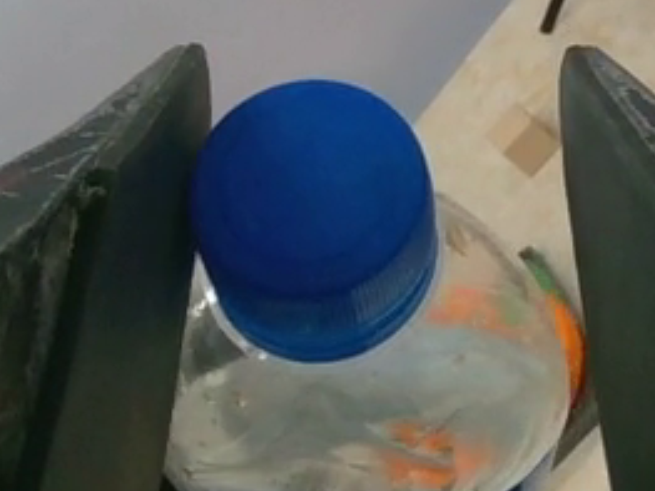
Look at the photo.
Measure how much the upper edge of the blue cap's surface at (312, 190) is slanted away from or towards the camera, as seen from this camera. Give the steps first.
Normal (right, down, forward): x=0.06, y=-0.33, z=-0.94
Result: Away from the camera by 22 degrees.
